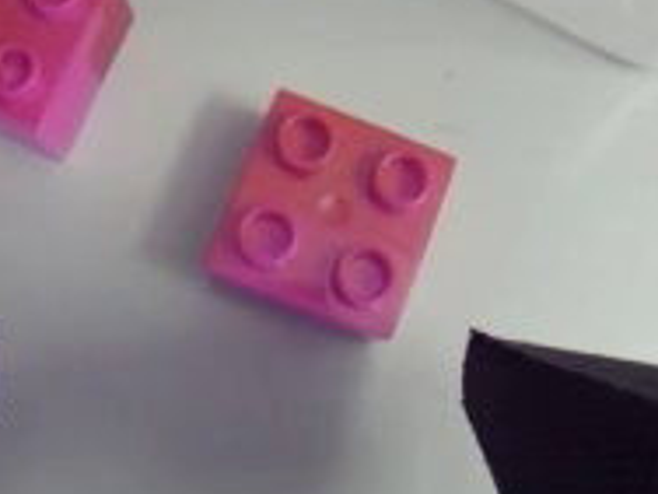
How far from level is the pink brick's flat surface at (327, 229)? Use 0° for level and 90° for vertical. 2 degrees
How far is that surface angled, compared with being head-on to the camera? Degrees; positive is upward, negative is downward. 7
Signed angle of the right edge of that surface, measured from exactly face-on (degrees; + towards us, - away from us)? -3
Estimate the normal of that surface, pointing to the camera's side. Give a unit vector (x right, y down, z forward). x=0.06, y=-0.10, z=-0.99
